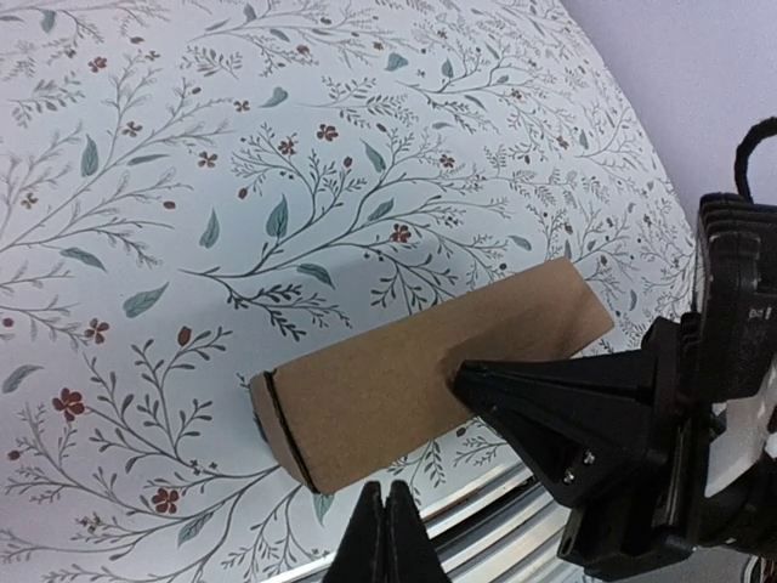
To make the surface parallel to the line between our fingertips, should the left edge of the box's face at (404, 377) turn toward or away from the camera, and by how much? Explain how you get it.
Normal (right, down, forward): [0.35, -0.35, -0.87]
Line between the fingertips: [1.00, 0.00, 0.01]
Result: Turn it 20 deg away from the camera.
